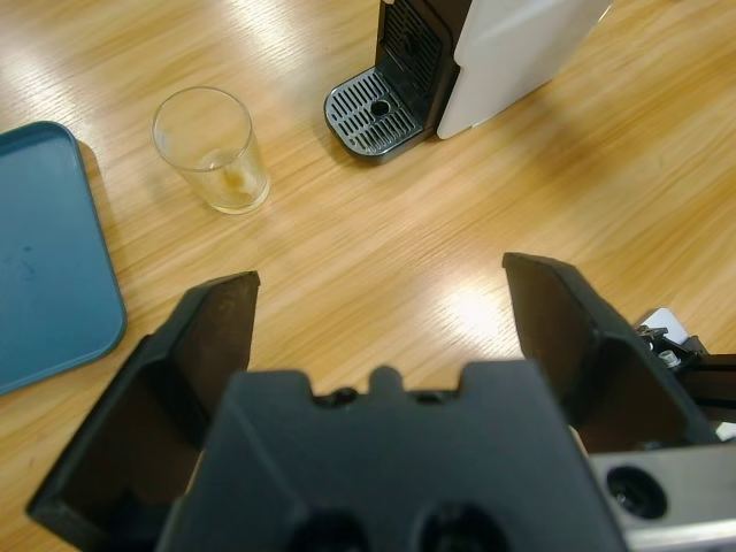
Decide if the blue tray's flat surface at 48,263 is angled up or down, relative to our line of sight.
Up
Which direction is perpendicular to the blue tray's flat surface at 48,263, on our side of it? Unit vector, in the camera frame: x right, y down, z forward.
x=0.07, y=-0.23, z=-0.97
